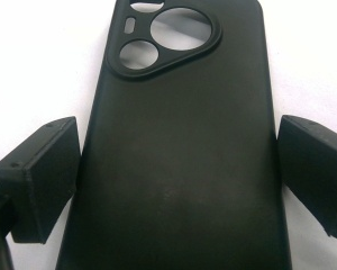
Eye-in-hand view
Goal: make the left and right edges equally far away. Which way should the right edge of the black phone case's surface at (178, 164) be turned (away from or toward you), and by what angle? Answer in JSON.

{"turn": "toward", "degrees": 2}

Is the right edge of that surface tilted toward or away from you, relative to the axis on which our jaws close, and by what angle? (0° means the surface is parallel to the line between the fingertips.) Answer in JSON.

{"direction": "toward", "degrees": 2}

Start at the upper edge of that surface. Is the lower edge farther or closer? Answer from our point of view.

Closer

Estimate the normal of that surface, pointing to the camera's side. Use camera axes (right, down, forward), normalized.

x=0.00, y=-0.38, z=-0.92

